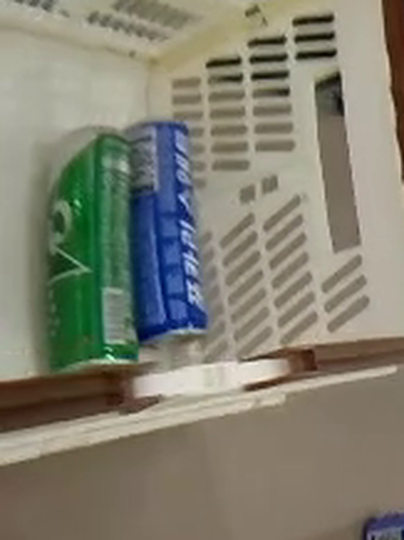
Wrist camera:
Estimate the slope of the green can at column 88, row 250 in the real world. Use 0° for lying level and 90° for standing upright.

0 degrees

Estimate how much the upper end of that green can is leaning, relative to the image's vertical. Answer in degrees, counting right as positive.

1

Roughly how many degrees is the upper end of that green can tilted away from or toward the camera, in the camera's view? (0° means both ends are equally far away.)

19 degrees away

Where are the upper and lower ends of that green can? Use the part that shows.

column 94, row 132 and column 90, row 369

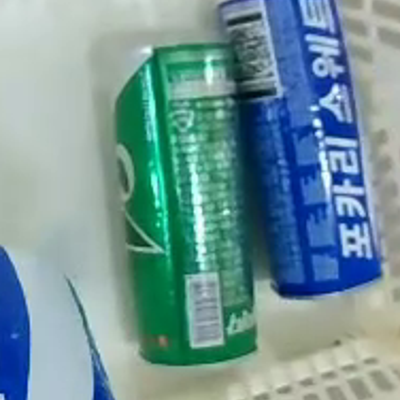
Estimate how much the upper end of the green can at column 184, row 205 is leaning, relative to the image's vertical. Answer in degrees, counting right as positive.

-5

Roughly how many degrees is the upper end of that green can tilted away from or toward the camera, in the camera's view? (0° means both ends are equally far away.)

7 degrees toward

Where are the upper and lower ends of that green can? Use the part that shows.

column 166, row 46 and column 196, row 363

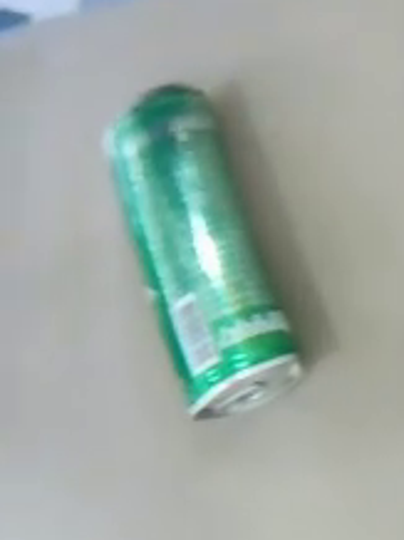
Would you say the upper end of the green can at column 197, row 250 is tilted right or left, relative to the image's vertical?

Left

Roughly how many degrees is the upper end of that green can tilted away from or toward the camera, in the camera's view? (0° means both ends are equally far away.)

24 degrees away

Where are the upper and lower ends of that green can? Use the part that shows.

column 148, row 94 and column 257, row 403

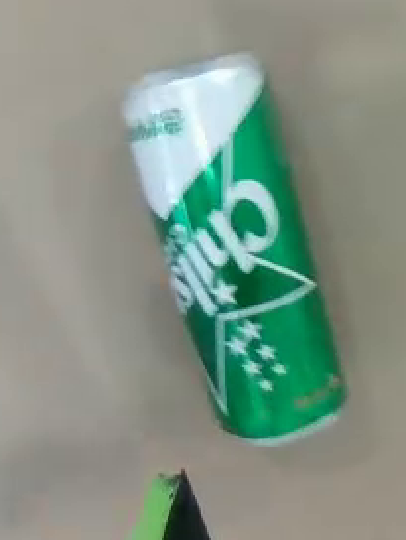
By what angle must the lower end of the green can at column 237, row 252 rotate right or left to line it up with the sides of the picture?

Turn it 16 degrees left

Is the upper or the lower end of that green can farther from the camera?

Lower

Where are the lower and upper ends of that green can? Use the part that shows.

column 295, row 438 and column 184, row 64

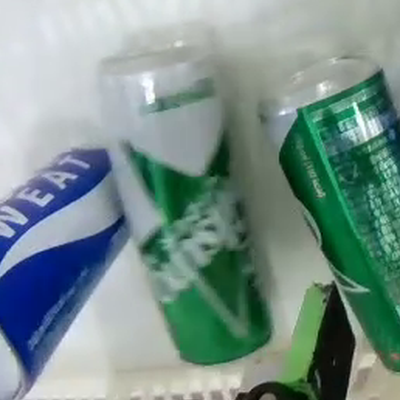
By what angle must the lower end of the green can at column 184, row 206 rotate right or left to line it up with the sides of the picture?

Turn it 13 degrees left

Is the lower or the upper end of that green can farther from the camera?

Lower

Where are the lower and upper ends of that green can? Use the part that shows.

column 227, row 361 and column 157, row 47

